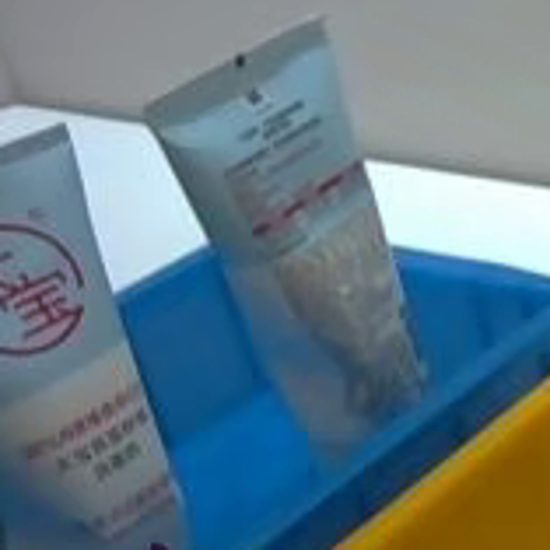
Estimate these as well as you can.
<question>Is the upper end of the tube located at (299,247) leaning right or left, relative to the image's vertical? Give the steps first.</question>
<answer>Ends: upper (223,35); lower (372,447)
Result: left</answer>
